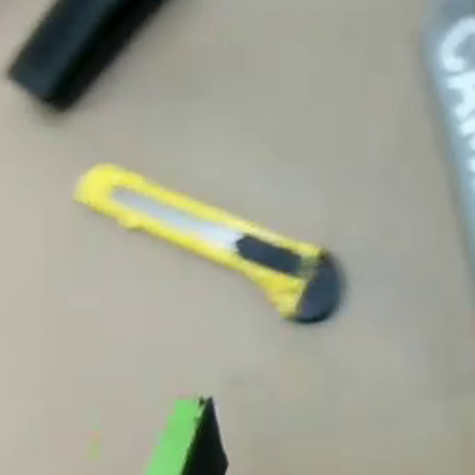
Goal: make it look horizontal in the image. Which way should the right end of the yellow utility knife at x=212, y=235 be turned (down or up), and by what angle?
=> Turn it 25 degrees up
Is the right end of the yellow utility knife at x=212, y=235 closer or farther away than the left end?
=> Closer
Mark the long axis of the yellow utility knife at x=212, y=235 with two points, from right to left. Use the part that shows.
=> x=342, y=295 and x=83, y=173
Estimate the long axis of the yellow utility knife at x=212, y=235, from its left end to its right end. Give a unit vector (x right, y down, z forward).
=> [0.88, 0.41, -0.26]
